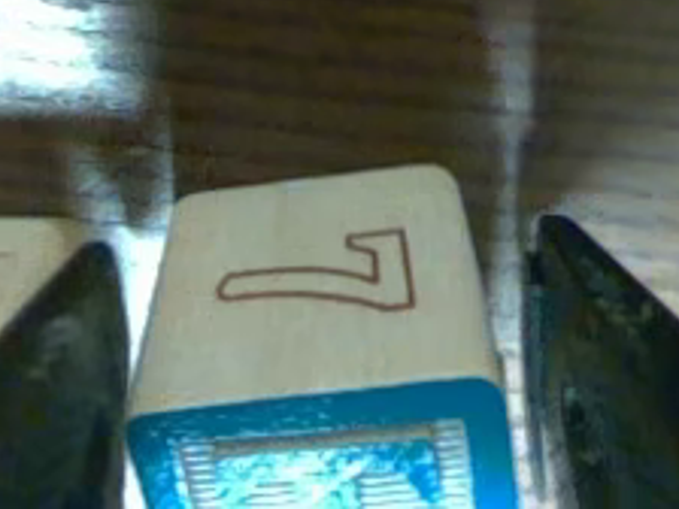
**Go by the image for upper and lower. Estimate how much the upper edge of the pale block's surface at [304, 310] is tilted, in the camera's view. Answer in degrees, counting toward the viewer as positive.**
-51

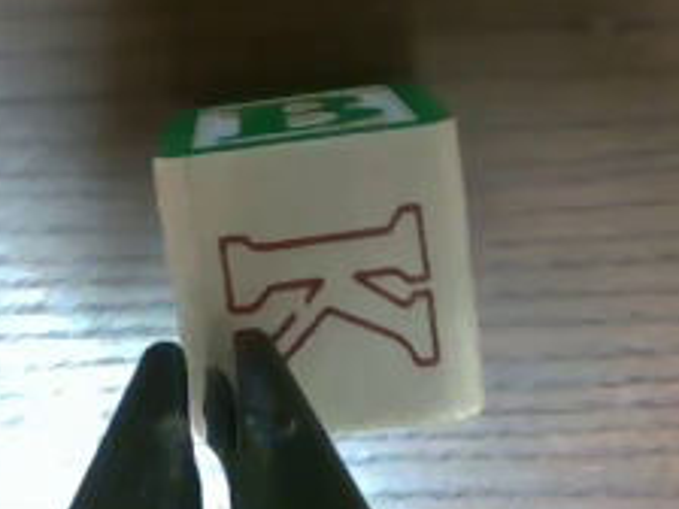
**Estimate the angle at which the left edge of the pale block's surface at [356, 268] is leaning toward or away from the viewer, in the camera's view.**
Toward the viewer by 10°.

